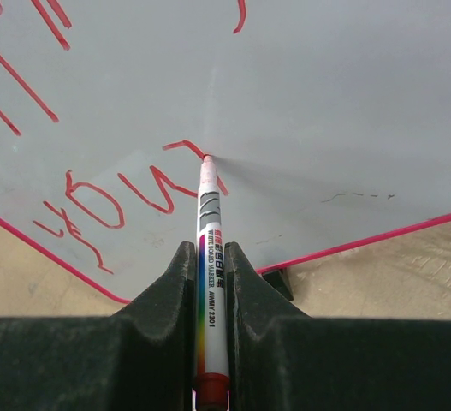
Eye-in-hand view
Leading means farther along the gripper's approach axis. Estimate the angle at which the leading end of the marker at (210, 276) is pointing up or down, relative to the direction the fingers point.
down by 15°
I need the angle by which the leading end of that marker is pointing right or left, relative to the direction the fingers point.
left by 1°
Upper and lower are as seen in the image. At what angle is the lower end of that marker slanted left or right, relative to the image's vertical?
right by 1°
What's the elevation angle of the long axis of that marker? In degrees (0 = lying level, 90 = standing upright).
34°
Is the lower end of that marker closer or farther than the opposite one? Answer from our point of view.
closer
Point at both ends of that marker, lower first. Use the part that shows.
(213, 410) and (207, 156)
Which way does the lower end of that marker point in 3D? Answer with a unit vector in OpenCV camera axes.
x=0.05, y=0.51, z=-0.86
